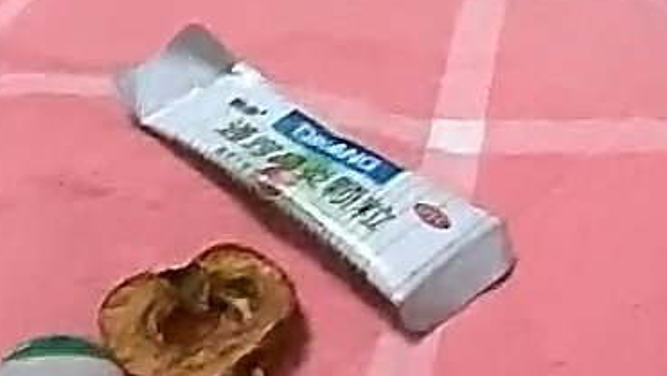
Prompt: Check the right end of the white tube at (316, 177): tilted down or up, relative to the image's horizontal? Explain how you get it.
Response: Ends: right (485, 308); left (143, 50)
Result: Down.

